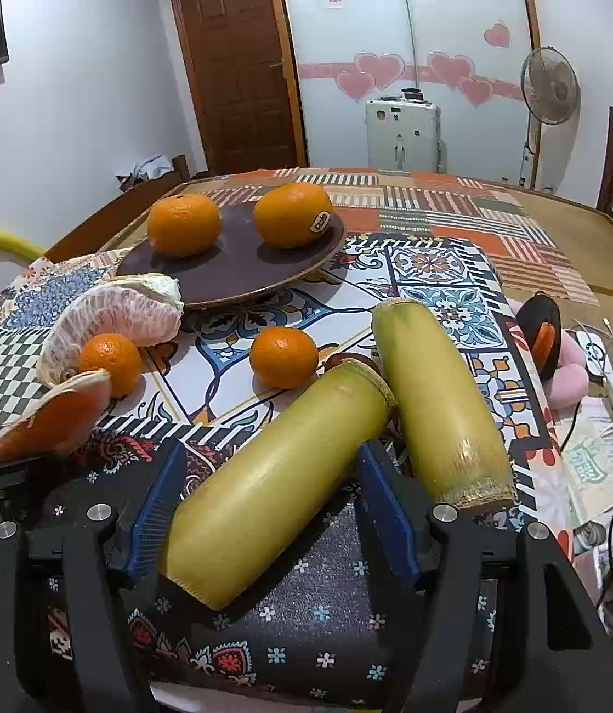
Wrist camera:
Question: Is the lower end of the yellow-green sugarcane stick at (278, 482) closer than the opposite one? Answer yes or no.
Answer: yes

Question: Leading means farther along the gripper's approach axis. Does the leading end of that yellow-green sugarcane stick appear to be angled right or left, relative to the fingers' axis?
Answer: right

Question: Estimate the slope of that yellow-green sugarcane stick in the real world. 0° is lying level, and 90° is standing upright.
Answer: 3°

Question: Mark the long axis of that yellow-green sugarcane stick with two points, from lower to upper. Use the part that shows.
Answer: (175, 585) and (373, 370)

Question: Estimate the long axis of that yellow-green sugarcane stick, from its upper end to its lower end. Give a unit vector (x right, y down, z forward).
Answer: [-0.58, 0.54, -0.61]

